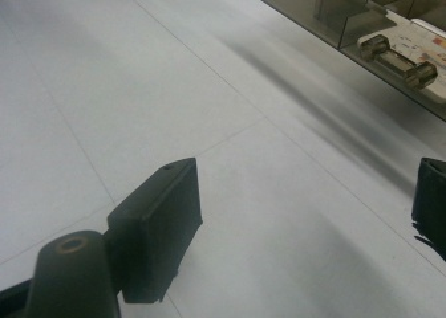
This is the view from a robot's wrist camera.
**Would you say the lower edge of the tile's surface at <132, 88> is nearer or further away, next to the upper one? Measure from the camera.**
Nearer

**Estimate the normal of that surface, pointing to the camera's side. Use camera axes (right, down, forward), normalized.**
(-0.09, -0.59, -0.80)

